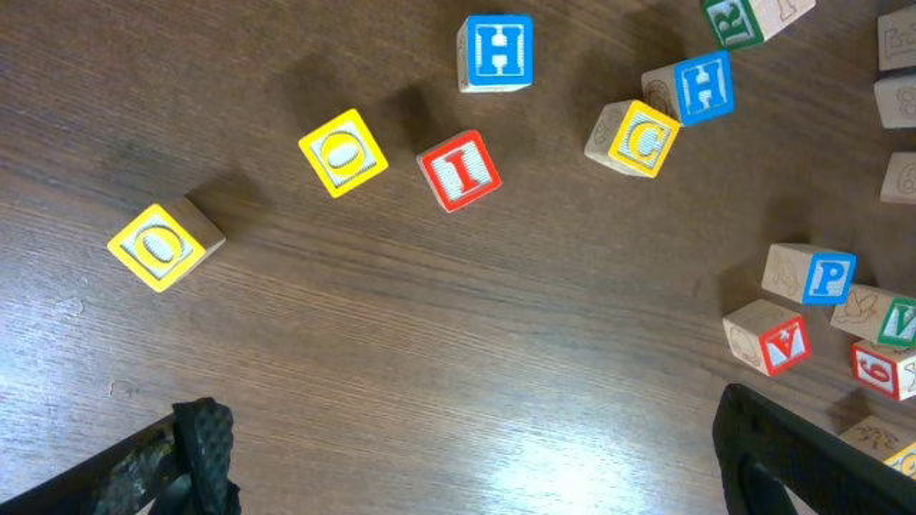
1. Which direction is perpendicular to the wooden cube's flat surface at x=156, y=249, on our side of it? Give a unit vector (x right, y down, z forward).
x=0.16, y=0.18, z=-0.97
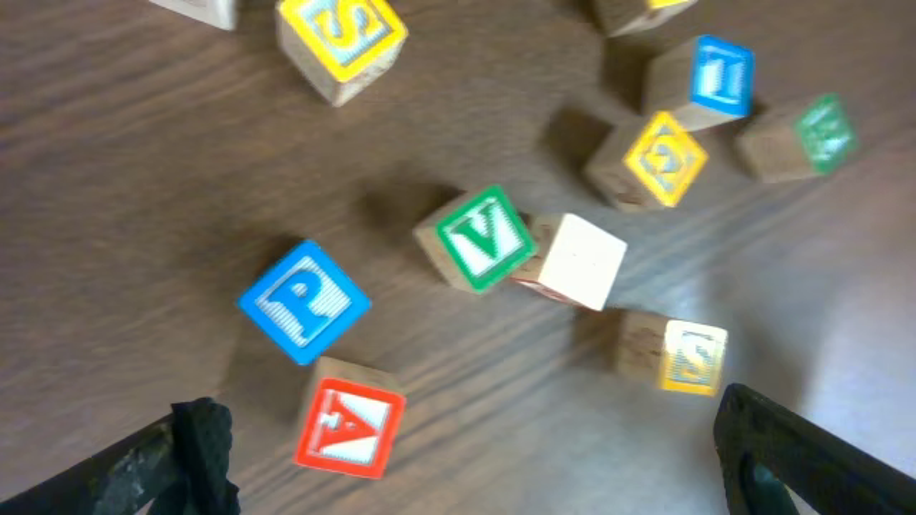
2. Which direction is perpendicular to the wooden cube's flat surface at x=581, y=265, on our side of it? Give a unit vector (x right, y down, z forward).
x=0.34, y=0.04, z=-0.94
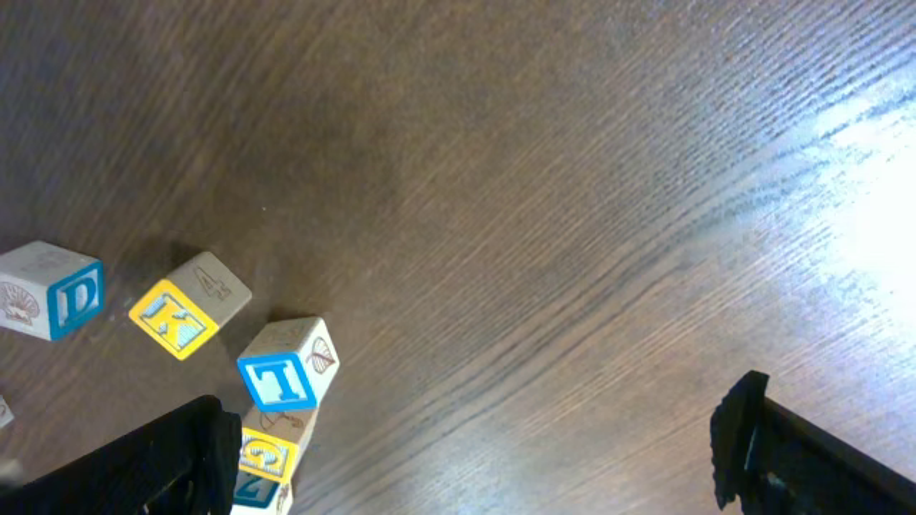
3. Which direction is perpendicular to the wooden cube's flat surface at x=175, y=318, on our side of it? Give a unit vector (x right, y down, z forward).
x=-0.07, y=0.39, z=-0.92
